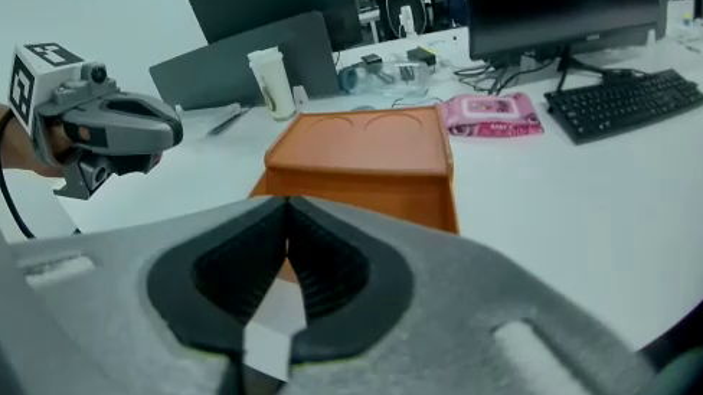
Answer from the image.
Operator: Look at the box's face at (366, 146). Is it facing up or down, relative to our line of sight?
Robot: up
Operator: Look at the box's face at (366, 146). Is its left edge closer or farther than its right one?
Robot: farther
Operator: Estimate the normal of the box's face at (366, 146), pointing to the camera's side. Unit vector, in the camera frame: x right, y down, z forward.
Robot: x=-0.14, y=-0.64, z=-0.76
